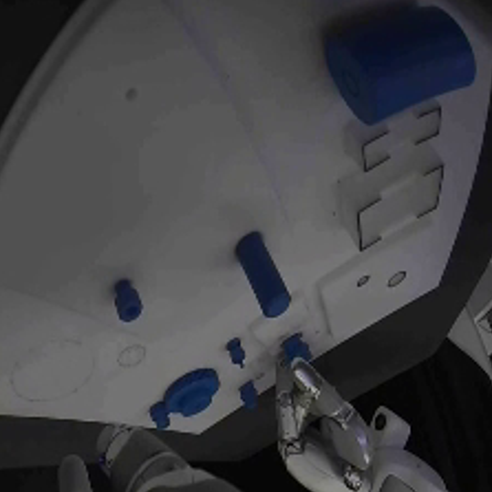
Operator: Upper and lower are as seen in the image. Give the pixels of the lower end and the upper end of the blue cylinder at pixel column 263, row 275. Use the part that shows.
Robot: column 280, row 314 and column 243, row 238
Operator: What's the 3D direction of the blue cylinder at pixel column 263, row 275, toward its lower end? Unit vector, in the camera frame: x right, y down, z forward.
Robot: (0.44, 0.70, -0.56)
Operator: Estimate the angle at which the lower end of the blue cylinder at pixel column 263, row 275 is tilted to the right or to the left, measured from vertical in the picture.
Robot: 26° to the right
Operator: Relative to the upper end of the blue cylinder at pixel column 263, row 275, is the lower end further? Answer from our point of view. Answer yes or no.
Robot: No
